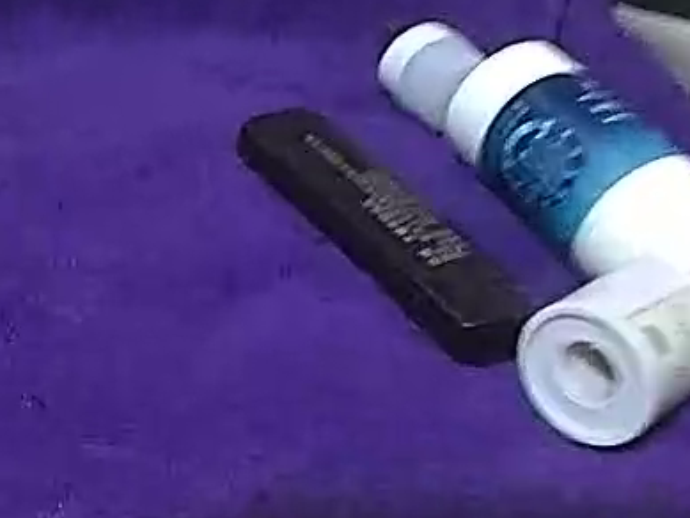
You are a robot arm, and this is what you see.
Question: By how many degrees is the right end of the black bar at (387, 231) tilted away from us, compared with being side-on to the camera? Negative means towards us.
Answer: -33

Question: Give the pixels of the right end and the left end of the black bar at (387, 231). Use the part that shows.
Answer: (516, 354) and (253, 114)

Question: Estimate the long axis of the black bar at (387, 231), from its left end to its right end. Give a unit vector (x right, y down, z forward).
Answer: [0.60, 0.60, -0.54]

